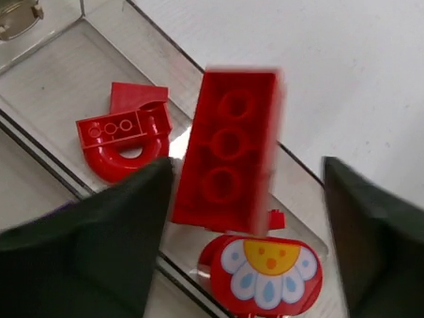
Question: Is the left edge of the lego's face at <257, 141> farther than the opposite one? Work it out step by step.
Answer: Normal (right, down, forward): (-0.32, -0.18, -0.93)
Result: yep

